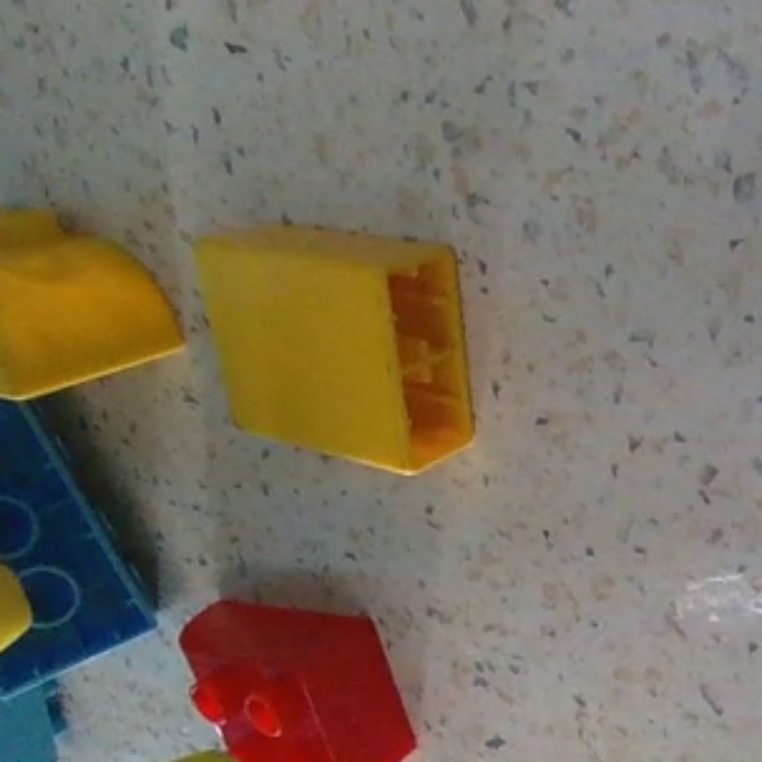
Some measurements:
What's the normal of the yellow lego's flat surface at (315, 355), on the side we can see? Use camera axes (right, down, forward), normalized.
x=-0.69, y=0.30, z=-0.66

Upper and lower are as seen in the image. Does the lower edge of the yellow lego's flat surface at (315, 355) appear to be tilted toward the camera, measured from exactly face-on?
no

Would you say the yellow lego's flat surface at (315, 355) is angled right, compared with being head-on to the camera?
no

